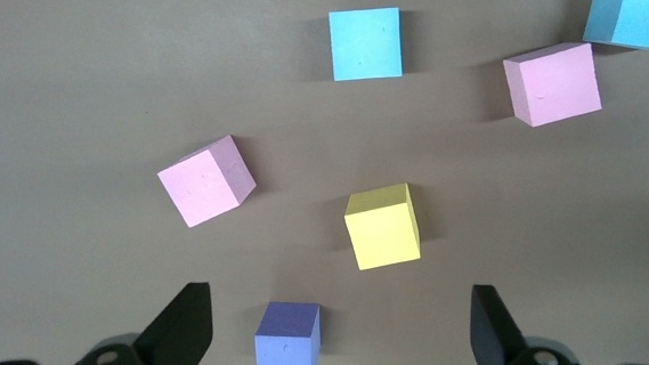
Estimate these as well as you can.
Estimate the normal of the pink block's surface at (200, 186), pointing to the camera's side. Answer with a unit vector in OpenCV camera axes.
x=-0.13, y=0.34, z=-0.93
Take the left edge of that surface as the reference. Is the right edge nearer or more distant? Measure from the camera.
Nearer
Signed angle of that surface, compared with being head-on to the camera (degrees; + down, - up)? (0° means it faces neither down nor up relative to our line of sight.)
21
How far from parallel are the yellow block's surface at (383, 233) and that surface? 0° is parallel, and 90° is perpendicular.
1 degree
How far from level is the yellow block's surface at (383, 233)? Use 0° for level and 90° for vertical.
1 degree
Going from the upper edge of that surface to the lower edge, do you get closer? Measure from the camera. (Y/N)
N
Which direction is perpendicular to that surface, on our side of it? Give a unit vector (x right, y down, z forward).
x=-0.14, y=0.32, z=-0.94
